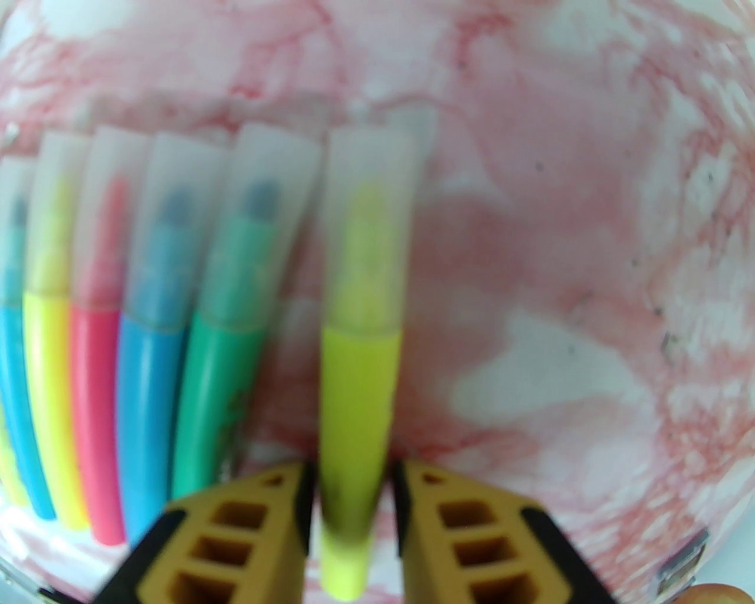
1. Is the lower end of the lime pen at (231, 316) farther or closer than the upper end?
Farther.
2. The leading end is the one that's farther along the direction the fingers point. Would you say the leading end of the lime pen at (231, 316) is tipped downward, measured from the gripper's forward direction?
No.
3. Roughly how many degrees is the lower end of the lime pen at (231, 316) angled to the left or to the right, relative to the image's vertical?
Left by 14°.
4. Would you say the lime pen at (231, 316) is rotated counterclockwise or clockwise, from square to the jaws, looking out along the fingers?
CW.
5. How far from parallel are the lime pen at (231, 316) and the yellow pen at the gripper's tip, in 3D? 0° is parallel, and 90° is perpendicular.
14°.
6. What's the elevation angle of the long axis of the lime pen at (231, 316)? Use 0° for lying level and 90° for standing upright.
10°.
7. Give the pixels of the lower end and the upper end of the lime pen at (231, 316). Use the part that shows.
(195, 503) and (288, 130)
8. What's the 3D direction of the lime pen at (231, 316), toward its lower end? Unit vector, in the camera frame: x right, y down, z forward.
x=-0.30, y=0.95, z=0.10
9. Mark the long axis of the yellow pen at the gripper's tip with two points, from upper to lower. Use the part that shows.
(376, 126) and (338, 600)
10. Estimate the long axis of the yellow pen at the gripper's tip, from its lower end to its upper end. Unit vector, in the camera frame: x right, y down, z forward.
x=0.08, y=-0.98, z=-0.19
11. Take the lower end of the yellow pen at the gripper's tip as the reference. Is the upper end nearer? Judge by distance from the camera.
Yes.
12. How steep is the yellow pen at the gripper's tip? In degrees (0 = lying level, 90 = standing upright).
7°.
